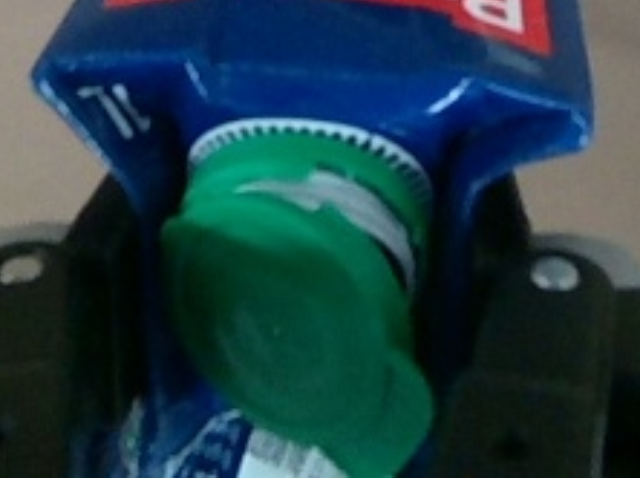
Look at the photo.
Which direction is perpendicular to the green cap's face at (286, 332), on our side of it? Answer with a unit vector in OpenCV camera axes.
[-0.39, 0.52, -0.76]

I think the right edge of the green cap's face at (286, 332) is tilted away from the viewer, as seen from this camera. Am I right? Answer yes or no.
No.

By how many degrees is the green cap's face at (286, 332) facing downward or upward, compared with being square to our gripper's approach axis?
Downward by 7°.

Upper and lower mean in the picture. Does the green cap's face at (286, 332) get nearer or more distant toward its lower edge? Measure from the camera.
More distant.

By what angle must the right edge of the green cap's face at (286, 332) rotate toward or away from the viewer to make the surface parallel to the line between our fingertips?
Turn it away from the viewer by 20°.

